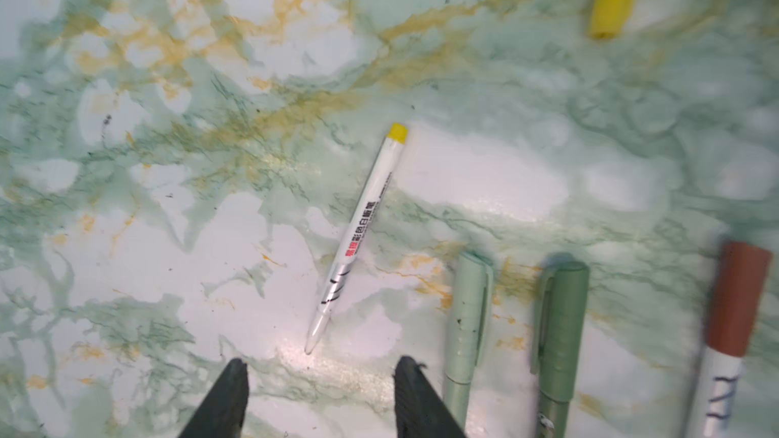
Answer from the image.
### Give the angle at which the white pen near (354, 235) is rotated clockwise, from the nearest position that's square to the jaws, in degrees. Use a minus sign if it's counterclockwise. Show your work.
Ends: upper (401, 124); lower (305, 353)
Axis, lower to upper (right, down, forward): [0.41, -0.88, -0.23]
Fingers: [-0.19, -0.54, 0.82]
Result: 22

